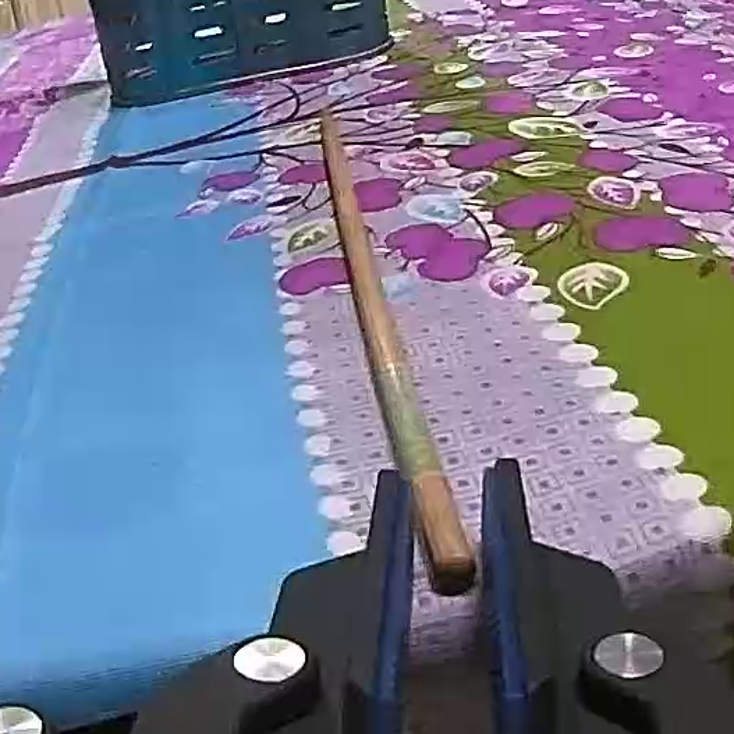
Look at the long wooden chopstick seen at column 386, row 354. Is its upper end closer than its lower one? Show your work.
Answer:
Ends: upper column 319, row 111; lower column 457, row 595
Axis, lower to upper (right, down, forward): [-0.13, -0.53, 0.84]
Result: Nope.
